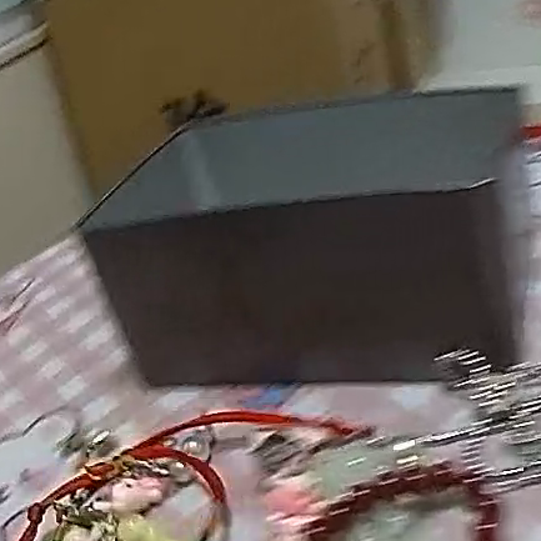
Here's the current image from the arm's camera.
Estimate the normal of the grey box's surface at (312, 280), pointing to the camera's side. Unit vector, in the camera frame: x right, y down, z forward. x=-0.33, y=0.52, z=-0.79
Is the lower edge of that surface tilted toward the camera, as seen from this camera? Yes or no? no
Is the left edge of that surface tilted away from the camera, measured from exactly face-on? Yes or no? yes
